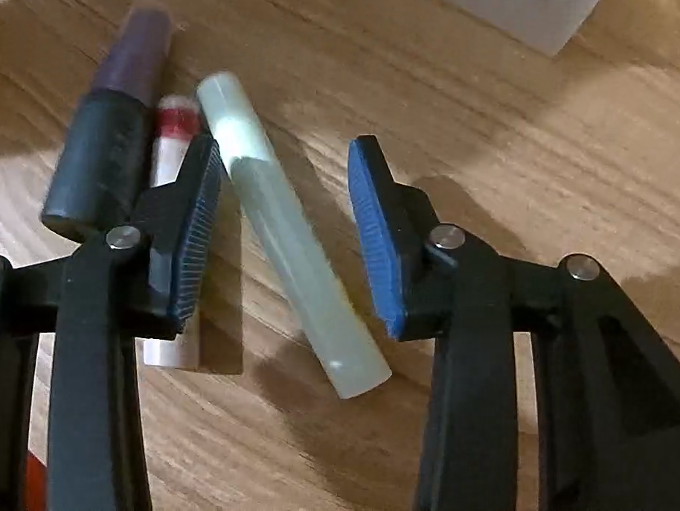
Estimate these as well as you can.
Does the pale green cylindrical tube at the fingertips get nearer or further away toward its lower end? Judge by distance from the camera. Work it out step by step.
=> Ends: lower (366, 391); upper (212, 75)
Axis, upper to lower (right, down, forward): x=0.45, y=0.88, z=-0.13
Result: nearer
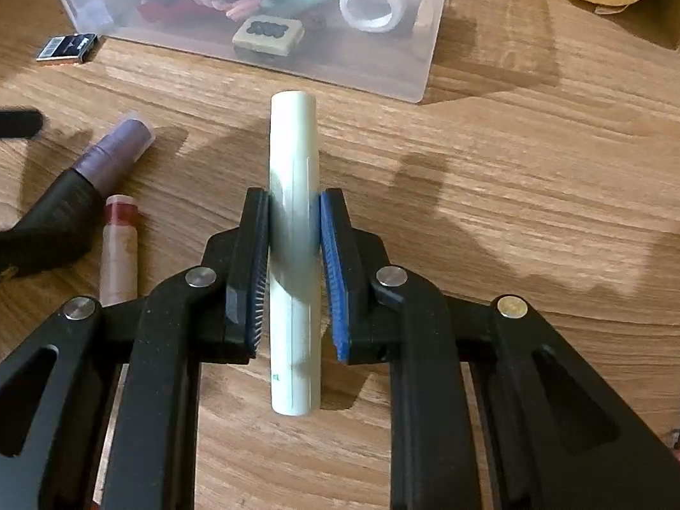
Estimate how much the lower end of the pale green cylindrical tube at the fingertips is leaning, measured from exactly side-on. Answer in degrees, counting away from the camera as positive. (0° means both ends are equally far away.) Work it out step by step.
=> Ends: lower (292, 416); upper (296, 91)
Axis, upper to lower (right, down, forward): x=0.01, y=1.00, z=0.01
Result: 1
